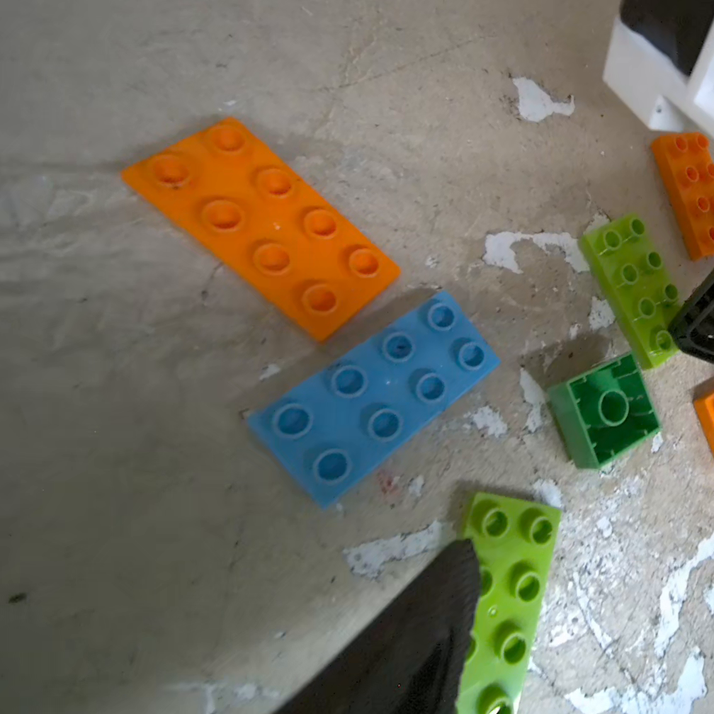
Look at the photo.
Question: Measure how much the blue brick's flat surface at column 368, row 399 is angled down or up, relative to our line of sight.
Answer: 6 deg up

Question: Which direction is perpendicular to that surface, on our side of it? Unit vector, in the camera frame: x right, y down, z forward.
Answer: (0.05, -0.18, -0.98)

